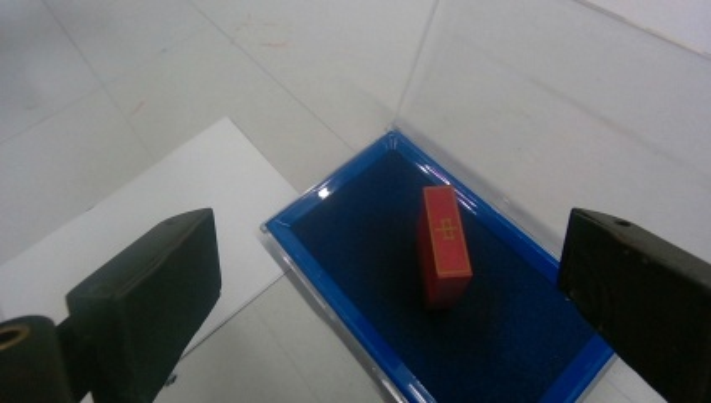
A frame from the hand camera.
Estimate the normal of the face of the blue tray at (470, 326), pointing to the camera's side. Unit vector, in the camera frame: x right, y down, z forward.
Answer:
x=-0.08, y=-0.49, z=-0.87
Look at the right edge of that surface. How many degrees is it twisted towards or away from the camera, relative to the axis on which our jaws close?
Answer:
5° towards the camera
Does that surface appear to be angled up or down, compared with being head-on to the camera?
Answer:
Up
